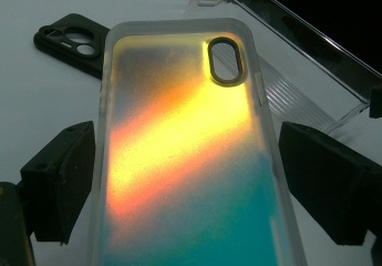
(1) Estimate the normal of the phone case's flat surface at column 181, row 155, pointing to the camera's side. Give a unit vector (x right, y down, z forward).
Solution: x=0.06, y=-0.36, z=-0.93
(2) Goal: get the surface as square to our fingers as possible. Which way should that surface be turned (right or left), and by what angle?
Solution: Turn it right by 4 deg
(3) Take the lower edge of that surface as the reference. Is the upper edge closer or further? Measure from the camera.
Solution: Further
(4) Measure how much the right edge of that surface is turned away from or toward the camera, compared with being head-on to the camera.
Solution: Away from the camera by 1 deg
